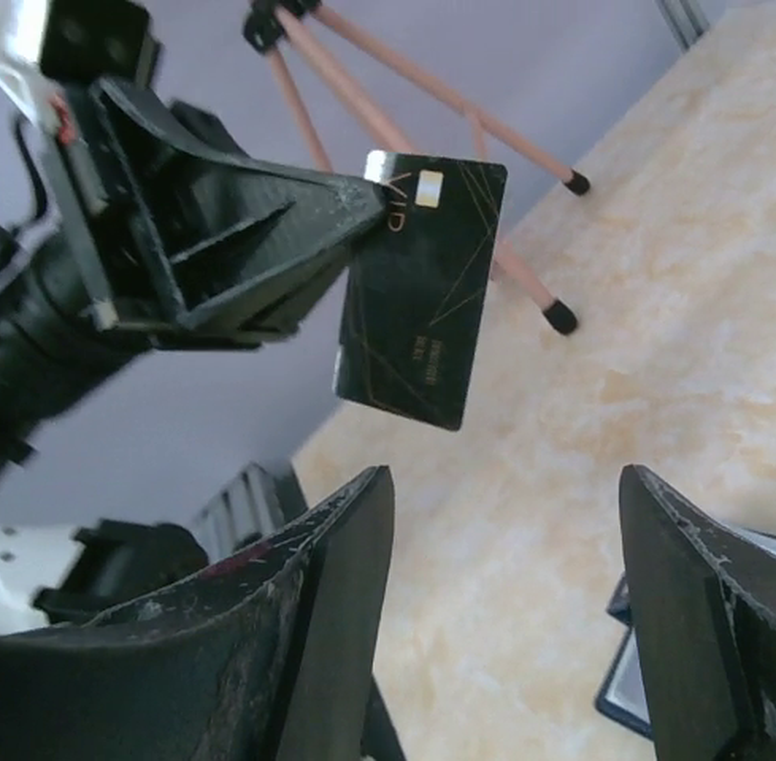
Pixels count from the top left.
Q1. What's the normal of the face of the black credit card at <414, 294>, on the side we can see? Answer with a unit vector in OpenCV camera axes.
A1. x=-0.51, y=0.05, z=-0.86

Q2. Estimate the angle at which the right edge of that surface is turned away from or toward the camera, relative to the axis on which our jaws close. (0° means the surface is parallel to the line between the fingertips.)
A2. 20° toward the camera

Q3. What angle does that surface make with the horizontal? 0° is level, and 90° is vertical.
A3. 49°

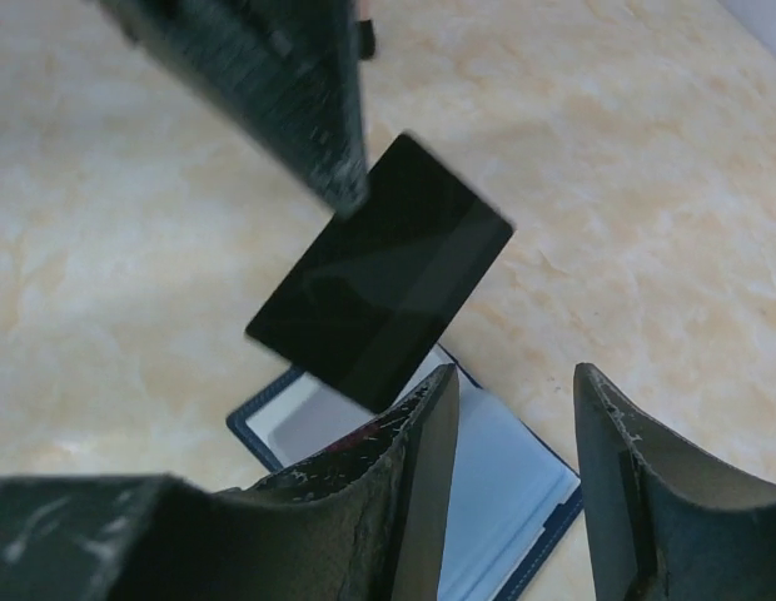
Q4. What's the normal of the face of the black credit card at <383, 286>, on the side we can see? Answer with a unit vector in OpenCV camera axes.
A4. x=0.19, y=0.06, z=-0.98

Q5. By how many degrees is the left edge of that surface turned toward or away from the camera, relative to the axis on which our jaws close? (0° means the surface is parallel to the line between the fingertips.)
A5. 25° toward the camera

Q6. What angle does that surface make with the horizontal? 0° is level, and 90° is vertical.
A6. 36°

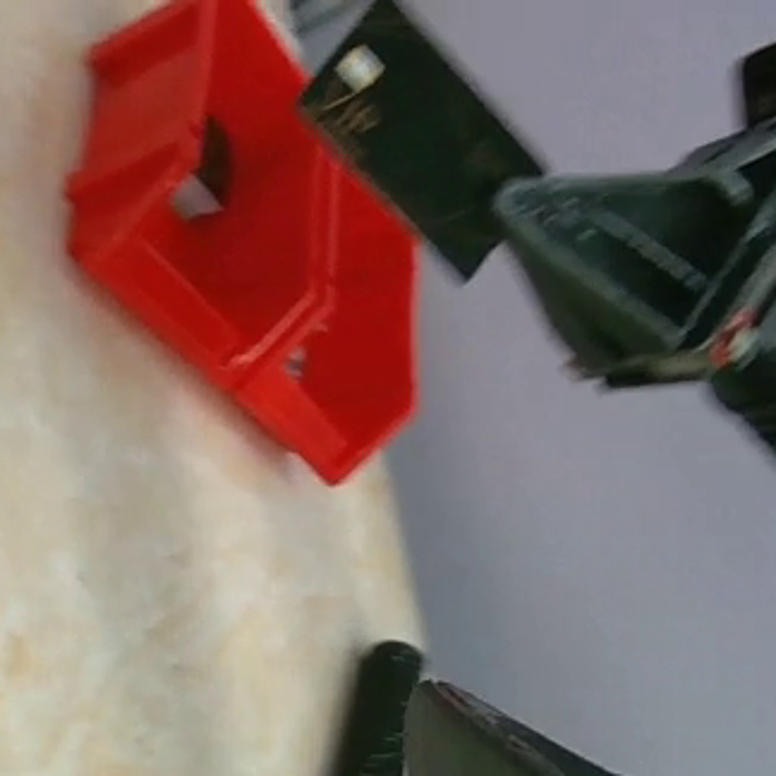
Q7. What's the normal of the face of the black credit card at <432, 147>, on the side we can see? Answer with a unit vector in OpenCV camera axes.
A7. x=0.45, y=0.04, z=-0.89

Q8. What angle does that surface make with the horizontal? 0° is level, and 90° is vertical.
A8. 44°

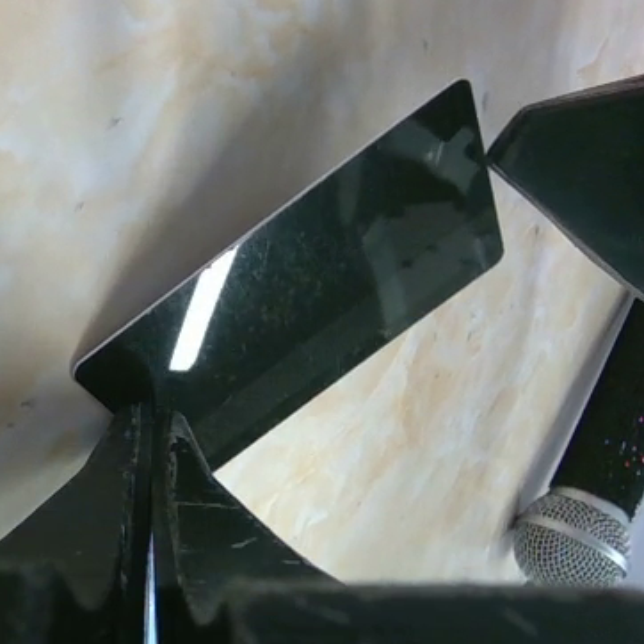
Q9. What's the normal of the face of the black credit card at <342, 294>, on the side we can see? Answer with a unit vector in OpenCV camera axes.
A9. x=0.50, y=0.35, z=-0.79

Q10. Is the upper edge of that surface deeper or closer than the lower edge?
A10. Closer

